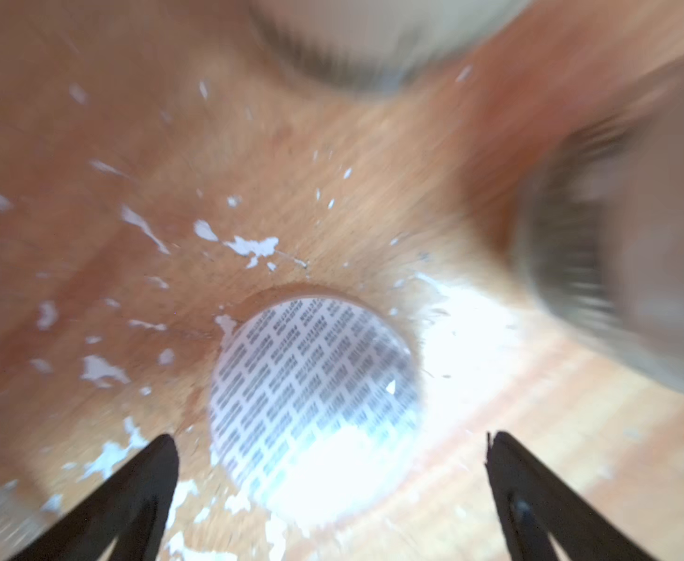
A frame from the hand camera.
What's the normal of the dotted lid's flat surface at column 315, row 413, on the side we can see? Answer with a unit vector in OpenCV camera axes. [0.09, 0.08, -0.99]
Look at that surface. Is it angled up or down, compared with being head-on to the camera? Down
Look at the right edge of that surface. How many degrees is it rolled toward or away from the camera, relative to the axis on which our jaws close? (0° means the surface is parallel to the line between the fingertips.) 3 deg away
